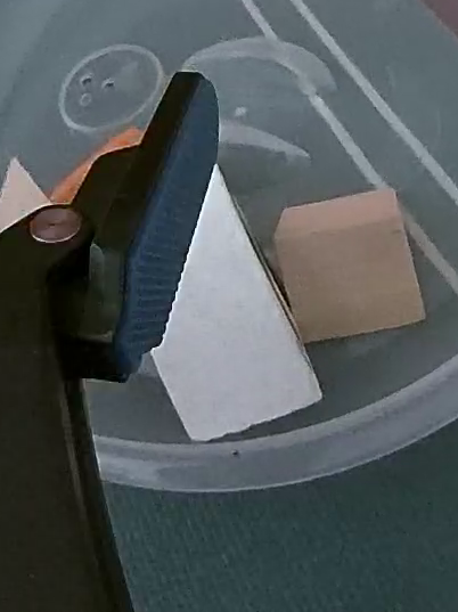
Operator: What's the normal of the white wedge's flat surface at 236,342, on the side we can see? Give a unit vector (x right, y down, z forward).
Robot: (-0.13, 0.04, -0.99)
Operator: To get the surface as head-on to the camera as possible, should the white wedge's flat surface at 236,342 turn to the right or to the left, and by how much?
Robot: Turn it to the right by 7°.
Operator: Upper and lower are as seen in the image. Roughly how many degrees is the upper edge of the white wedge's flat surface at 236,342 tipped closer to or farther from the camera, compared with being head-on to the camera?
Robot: Closer to the camera by 5°.
